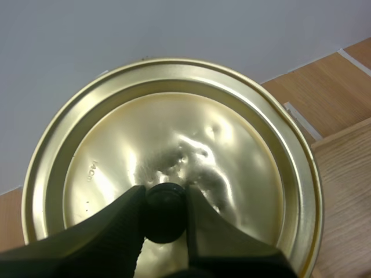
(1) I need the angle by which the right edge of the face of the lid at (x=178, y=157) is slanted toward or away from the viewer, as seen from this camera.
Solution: 5 degrees toward
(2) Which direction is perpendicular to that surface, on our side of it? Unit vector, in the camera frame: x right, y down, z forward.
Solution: [-0.05, -0.10, -0.99]
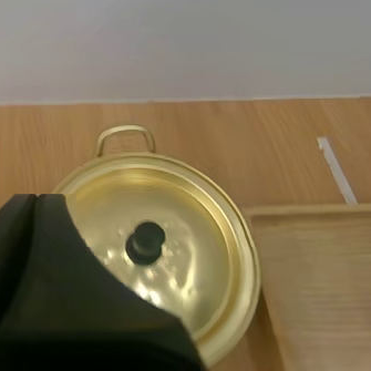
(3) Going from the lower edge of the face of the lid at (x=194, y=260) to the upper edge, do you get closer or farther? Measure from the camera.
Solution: Farther
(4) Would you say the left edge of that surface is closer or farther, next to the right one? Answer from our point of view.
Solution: Closer
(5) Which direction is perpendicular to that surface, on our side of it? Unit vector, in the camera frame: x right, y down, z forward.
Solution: [0.31, -0.51, -0.80]
